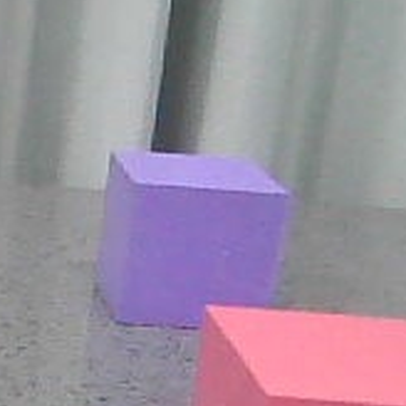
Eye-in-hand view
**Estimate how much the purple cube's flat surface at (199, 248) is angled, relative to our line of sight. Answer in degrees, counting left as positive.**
-11

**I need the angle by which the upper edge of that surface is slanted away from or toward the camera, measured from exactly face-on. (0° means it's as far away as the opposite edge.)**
toward by 19 deg

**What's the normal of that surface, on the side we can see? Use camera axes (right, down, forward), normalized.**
x=0.18, y=0.29, z=-0.94

